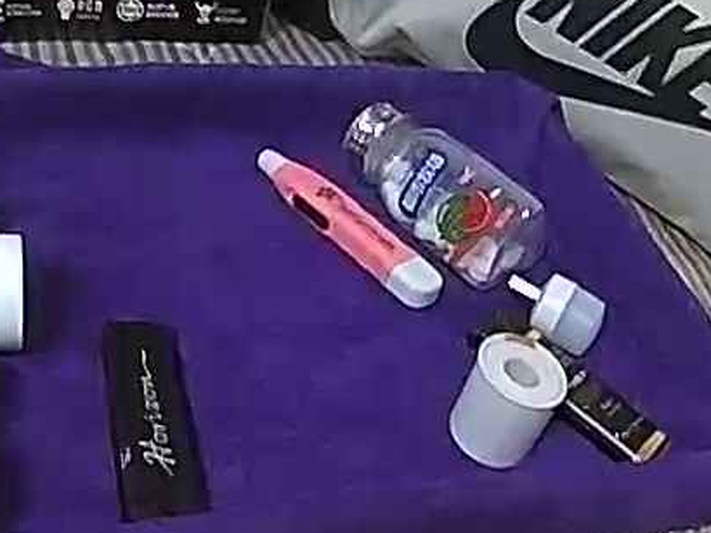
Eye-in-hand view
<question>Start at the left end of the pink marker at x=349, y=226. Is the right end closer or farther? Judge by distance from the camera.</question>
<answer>Closer.</answer>
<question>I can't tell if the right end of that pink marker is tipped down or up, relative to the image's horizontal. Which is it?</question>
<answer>Down.</answer>
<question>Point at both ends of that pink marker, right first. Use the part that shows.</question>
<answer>x=437, y=301 and x=259, y=153</answer>
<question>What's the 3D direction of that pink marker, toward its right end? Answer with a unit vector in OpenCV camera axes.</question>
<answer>x=0.68, y=0.58, z=-0.45</answer>
